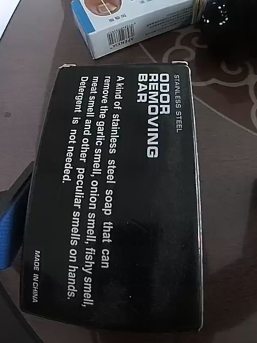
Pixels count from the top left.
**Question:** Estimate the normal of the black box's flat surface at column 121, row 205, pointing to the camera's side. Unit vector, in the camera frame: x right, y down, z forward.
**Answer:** [-0.08, -0.31, -0.95]

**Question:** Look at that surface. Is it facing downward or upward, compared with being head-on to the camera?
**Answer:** up

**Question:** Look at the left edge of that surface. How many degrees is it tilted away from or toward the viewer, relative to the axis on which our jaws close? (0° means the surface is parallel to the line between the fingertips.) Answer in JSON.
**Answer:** {"direction": "none", "degrees": 0}

